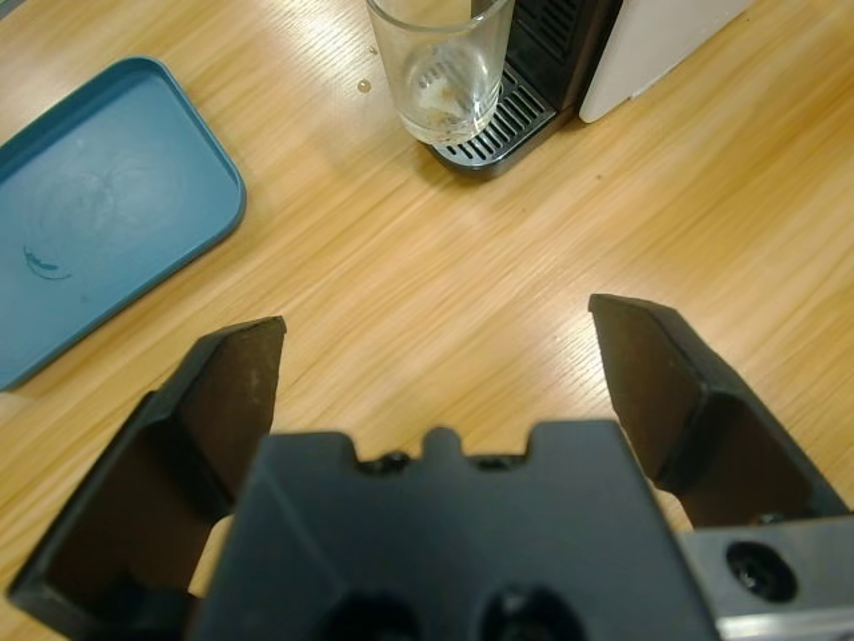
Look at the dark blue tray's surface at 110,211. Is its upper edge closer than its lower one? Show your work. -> Normal (right, down, forward): [-0.06, -0.20, -0.98]
Result: no
